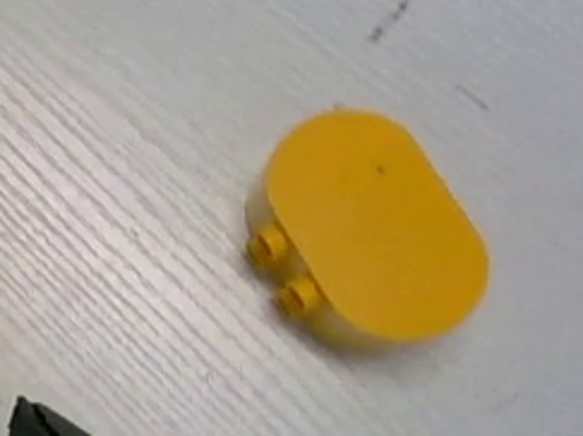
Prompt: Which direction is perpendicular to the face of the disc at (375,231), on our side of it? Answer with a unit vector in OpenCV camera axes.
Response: (0.20, -0.23, -0.95)

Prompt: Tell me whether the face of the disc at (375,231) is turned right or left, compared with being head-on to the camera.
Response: Right.

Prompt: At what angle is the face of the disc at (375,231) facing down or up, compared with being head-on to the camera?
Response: 13° up.

